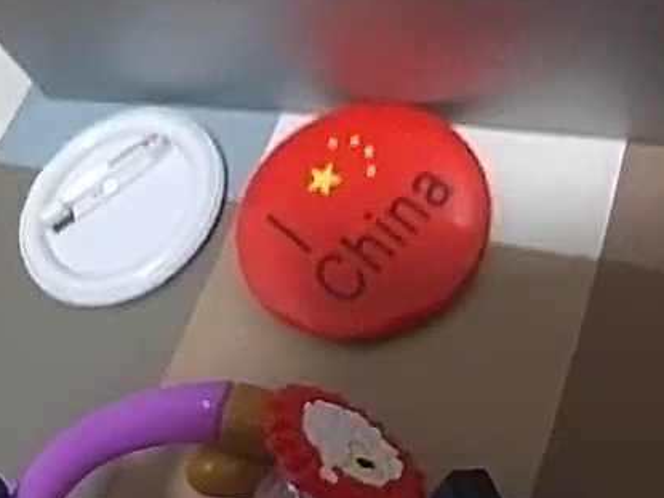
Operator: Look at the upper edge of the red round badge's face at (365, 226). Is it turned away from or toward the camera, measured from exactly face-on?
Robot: away
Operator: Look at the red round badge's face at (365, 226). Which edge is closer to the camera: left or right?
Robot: right
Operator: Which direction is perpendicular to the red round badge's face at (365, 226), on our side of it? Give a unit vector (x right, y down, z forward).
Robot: (-0.27, -0.42, -0.87)
